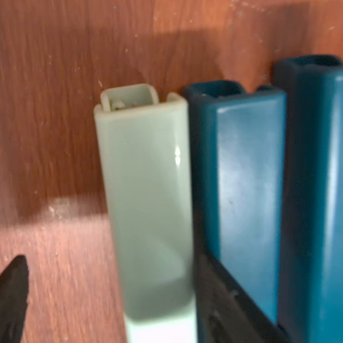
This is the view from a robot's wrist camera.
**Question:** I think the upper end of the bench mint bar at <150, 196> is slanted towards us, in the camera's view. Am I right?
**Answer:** yes

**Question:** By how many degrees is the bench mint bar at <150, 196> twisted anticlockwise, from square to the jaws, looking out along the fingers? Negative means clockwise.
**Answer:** 6

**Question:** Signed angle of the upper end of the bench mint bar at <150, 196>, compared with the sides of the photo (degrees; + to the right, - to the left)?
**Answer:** -4

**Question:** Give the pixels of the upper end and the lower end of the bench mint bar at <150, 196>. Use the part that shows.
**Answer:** <142, 83> and <161, 342>

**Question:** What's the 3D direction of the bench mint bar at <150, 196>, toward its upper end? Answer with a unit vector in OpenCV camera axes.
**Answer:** (-0.03, -0.89, -0.46)

